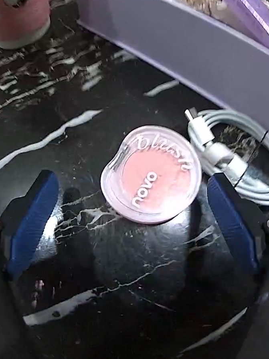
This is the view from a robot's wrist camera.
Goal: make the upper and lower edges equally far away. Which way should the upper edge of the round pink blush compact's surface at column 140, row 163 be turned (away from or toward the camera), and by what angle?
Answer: turn it 18 deg toward the camera
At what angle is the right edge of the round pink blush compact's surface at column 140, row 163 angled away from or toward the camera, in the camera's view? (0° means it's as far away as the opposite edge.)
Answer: 3 deg away
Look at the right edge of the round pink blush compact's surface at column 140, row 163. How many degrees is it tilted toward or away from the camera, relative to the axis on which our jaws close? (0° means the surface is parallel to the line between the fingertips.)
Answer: 0 deg
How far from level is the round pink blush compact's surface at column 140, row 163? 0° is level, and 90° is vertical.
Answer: 3 deg
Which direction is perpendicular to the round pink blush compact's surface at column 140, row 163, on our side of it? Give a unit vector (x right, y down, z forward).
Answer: (0.02, -0.24, -0.97)
